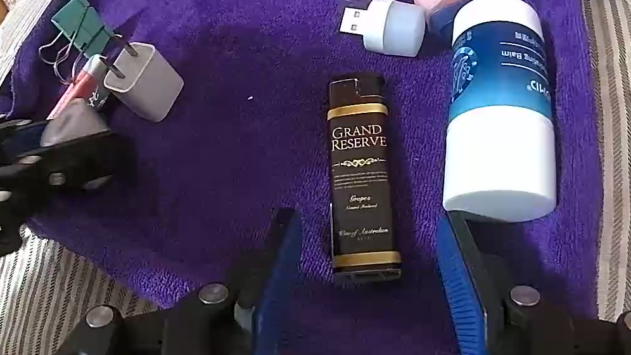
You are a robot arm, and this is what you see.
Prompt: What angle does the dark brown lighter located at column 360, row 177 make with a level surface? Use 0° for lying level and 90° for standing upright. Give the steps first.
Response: Ends: upper column 357, row 73; lower column 365, row 282
Axis, lower to upper (right, down, forward): [0.01, -0.94, 0.35]
Up: [-0.24, -0.36, -0.90]
Result: 1 degree

